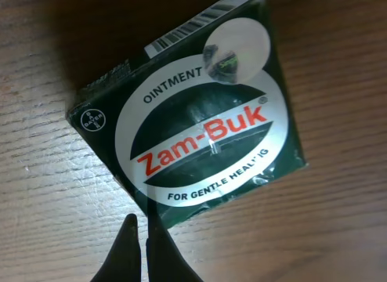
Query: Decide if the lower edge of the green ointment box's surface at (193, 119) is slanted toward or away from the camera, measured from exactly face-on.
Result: away
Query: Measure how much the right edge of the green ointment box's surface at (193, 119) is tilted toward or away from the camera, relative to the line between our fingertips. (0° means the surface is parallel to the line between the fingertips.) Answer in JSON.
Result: {"direction": "none", "degrees": 0}
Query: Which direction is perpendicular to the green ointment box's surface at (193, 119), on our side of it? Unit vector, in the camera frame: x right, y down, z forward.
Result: (0.21, 0.37, -0.91)
